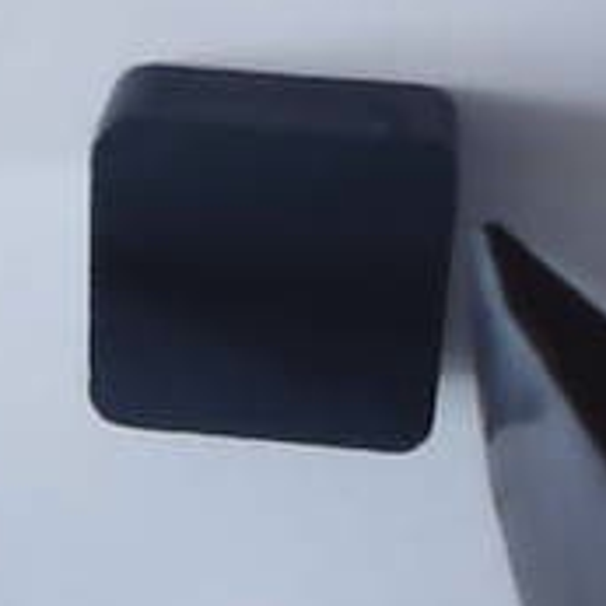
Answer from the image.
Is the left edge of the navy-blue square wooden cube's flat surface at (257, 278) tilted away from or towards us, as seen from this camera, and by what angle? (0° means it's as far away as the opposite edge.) away by 5 deg
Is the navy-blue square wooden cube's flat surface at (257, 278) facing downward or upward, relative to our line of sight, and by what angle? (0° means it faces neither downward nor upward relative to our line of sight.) down by 29 deg
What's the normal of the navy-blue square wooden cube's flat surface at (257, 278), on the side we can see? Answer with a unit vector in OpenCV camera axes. (-0.06, 0.50, -0.87)
